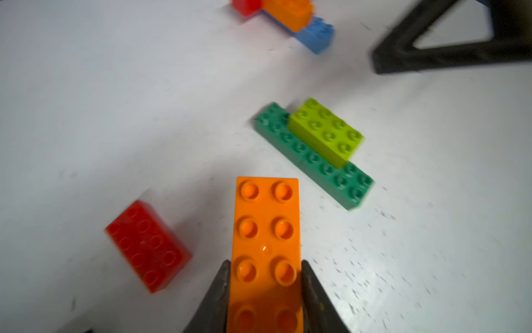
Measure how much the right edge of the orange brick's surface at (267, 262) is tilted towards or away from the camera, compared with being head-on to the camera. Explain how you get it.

Normal (right, down, forward): (0.06, -0.34, -0.94)
Result: 4° away

